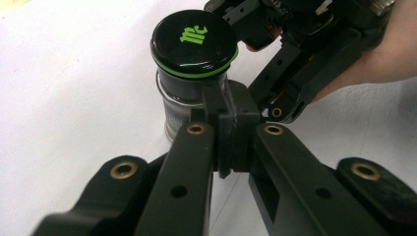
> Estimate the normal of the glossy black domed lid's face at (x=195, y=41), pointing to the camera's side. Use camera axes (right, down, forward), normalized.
(0.09, -0.35, -0.93)
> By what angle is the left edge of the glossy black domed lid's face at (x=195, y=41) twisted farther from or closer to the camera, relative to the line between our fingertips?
Closer by 5°.
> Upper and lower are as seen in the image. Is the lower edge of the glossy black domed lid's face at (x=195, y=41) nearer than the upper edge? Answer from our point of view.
Yes.
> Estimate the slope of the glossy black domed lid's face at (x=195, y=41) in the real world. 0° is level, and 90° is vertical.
6°.
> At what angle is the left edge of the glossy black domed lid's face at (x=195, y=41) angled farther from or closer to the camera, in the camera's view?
Closer by 3°.
